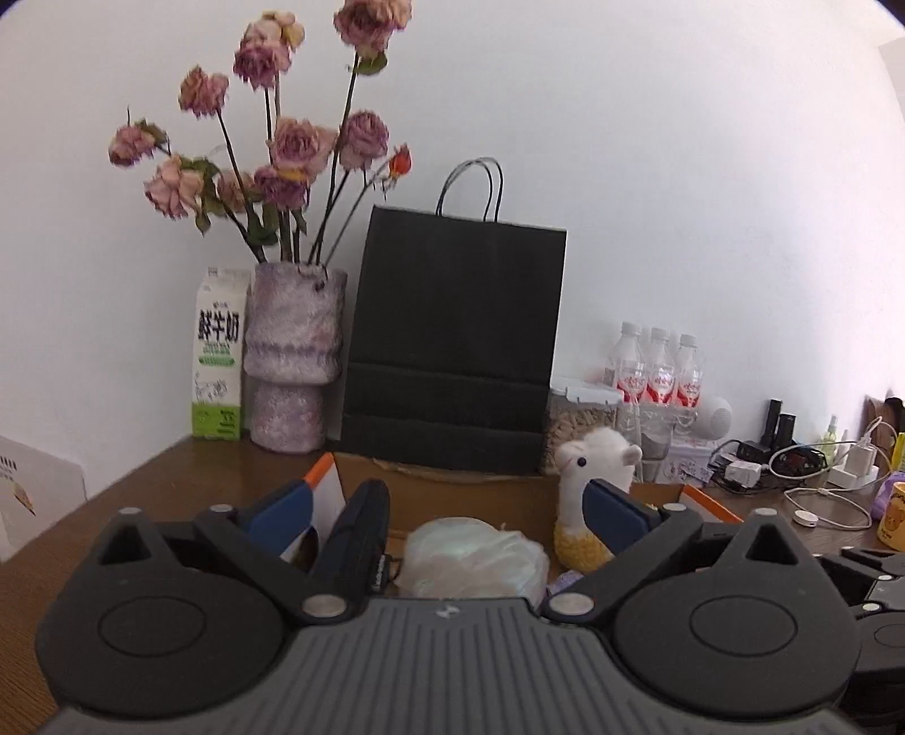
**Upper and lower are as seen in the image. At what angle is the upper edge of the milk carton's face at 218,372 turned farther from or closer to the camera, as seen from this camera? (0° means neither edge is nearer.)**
closer by 8°

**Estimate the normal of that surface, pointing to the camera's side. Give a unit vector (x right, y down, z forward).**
(0.34, 0.12, -0.93)

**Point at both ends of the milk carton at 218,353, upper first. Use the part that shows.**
227,268 and 215,438

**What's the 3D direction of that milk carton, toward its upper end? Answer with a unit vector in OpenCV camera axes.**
(0.12, -0.99, -0.07)

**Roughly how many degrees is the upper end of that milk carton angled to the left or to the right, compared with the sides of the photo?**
right by 4°

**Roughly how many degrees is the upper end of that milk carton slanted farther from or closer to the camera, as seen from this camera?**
closer by 6°

